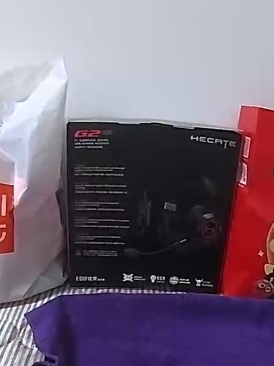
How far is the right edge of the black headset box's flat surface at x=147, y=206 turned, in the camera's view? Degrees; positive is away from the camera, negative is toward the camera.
2
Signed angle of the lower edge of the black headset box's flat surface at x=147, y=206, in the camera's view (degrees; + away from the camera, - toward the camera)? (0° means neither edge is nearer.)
15
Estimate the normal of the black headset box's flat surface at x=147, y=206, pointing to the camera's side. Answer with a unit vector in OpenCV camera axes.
x=0.01, y=0.19, z=-0.98
